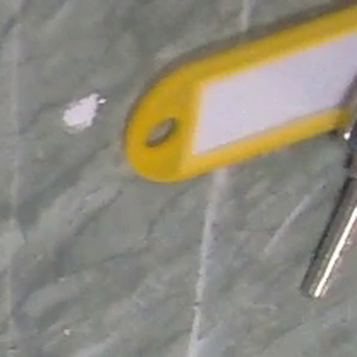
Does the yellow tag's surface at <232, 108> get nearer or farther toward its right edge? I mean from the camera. farther
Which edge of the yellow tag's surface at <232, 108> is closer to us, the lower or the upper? upper
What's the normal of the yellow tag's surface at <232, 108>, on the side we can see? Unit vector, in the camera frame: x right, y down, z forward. x=0.58, y=0.36, z=-0.73
